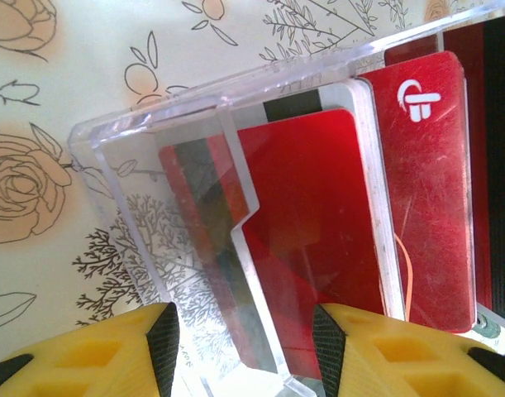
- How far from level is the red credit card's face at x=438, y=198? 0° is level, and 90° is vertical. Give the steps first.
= Normal (right, down, forward): [-0.24, 0.36, -0.90]
Up: [0.64, 0.09, -0.76]
Result: 56°
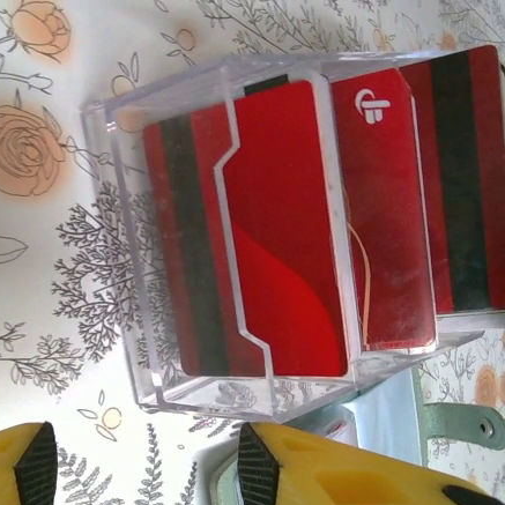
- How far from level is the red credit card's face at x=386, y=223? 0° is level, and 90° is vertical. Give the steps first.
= Normal (right, down, forward): [-0.01, 0.14, -0.99]
Up: [0.74, -0.04, -0.67]
Result: 49°
